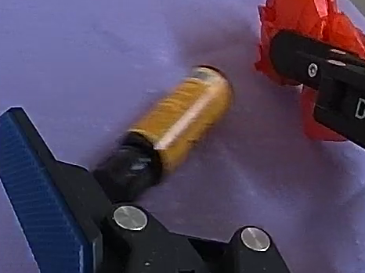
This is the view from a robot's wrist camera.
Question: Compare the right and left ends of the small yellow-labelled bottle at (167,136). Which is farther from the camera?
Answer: Right.

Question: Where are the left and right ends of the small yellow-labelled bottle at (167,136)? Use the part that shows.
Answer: (105,192) and (224,76)

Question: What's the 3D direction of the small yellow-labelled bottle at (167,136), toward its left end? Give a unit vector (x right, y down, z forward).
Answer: (-0.58, 0.54, -0.61)

